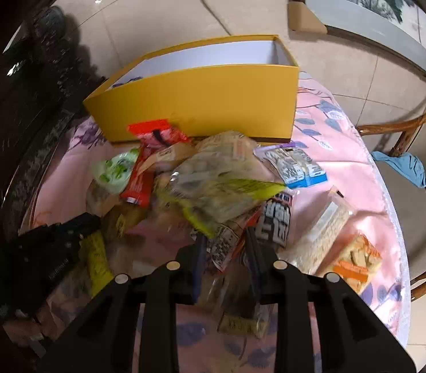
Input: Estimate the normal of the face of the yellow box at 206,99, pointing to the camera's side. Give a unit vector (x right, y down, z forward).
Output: x=-0.21, y=0.85, z=-0.48
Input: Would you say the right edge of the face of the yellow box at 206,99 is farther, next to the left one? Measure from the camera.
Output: No.
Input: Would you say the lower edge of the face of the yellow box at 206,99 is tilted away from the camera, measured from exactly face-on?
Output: Yes.
